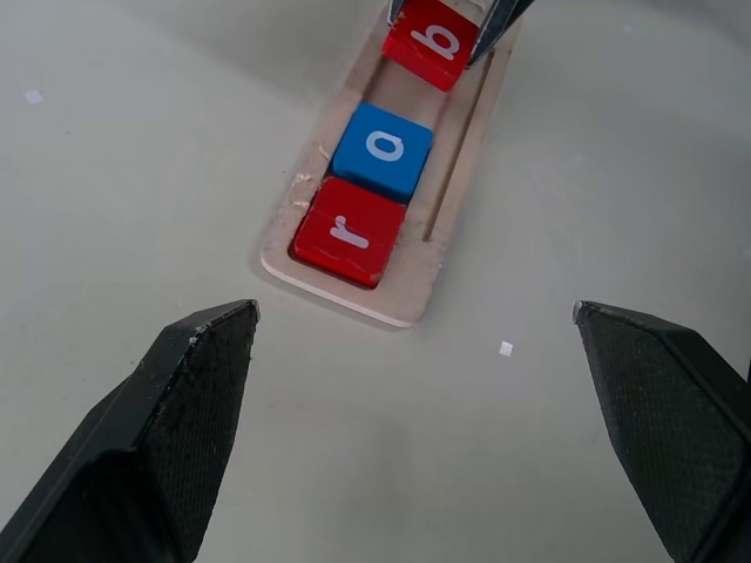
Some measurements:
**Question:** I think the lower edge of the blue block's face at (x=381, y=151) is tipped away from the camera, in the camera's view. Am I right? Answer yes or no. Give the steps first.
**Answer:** Normal (right, down, forward): (0.18, -0.30, -0.94)
Result: No

